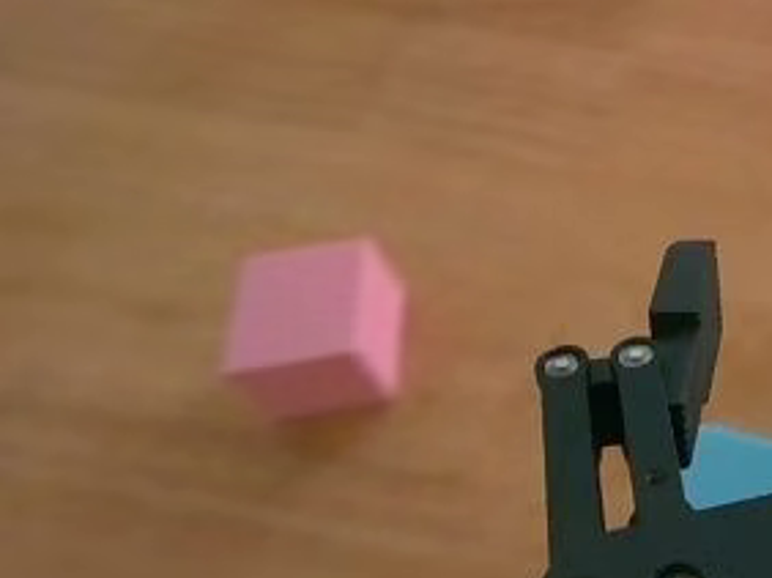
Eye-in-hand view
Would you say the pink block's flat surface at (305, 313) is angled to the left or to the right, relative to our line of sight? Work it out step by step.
Normal (right, down, forward): (-0.33, -0.46, -0.83)
Result: to the left

